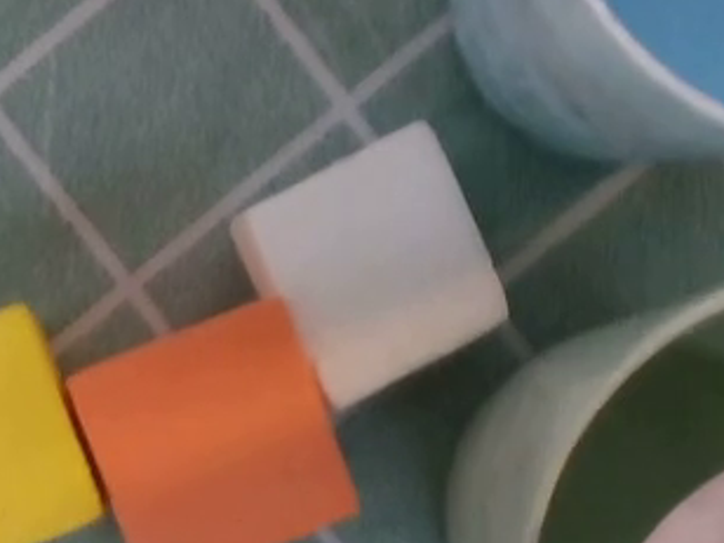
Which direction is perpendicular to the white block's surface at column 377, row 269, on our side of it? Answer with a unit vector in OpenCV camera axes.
(0.21, -0.14, -0.97)

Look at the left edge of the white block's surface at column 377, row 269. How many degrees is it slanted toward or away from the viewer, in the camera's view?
13° toward

